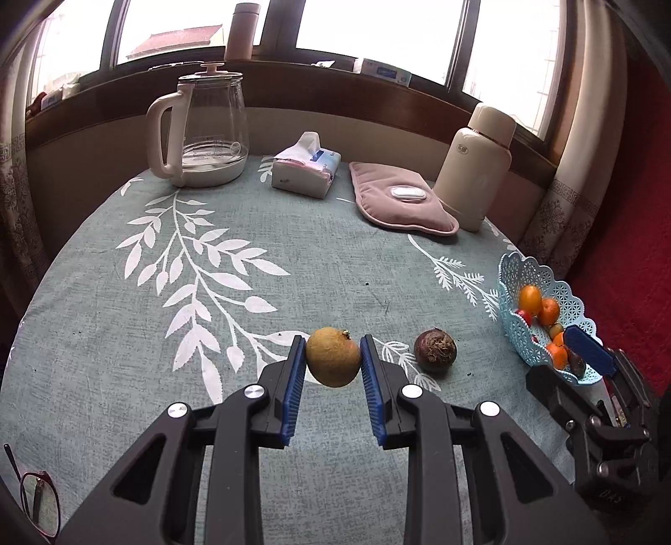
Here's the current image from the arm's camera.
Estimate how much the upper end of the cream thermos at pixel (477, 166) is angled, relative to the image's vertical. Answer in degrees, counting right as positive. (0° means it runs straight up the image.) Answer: 22
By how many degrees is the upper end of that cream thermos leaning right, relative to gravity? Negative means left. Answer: -1
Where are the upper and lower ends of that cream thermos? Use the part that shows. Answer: (498, 109) and (451, 223)
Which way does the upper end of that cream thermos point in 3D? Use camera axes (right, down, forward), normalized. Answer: x=0.25, y=-0.78, z=-0.58
